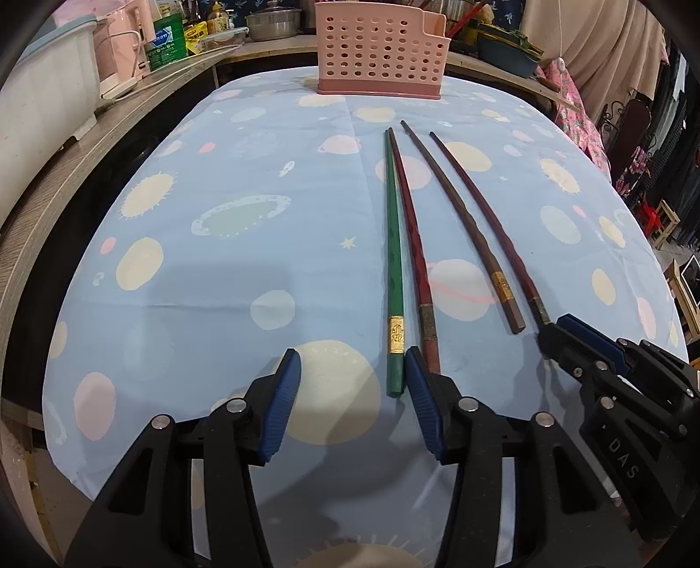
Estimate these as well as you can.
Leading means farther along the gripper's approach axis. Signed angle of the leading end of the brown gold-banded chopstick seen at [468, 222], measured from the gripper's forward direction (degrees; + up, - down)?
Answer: 44
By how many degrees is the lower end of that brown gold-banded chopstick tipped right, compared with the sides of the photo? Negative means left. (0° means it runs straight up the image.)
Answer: 29
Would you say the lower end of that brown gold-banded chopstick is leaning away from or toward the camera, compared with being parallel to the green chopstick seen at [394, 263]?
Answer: Away.
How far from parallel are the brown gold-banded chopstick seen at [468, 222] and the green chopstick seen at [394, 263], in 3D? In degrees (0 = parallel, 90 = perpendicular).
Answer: 14 degrees.
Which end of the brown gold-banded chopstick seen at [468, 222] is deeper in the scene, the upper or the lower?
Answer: Upper.
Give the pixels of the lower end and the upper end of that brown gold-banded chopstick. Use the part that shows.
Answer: [520, 332] and [401, 121]
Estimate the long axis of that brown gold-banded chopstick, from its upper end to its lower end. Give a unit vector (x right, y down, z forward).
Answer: (0.17, 0.85, -0.50)
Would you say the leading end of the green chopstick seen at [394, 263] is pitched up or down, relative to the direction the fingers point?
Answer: Up.
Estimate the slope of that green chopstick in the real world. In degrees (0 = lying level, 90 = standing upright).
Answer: 0 degrees.
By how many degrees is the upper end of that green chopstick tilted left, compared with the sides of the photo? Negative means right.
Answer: 2
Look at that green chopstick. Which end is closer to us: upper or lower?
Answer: Lower.
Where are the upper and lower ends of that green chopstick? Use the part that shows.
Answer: [386, 130] and [394, 397]
